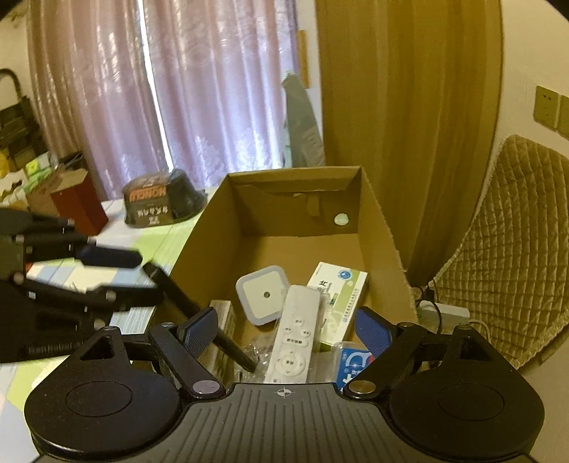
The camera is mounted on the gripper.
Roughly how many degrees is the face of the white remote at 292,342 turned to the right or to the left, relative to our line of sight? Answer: 7 degrees left
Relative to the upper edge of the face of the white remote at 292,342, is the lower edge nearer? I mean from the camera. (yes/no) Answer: yes
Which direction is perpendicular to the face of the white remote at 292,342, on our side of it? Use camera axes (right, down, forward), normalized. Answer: (-0.13, -0.82, -0.56)
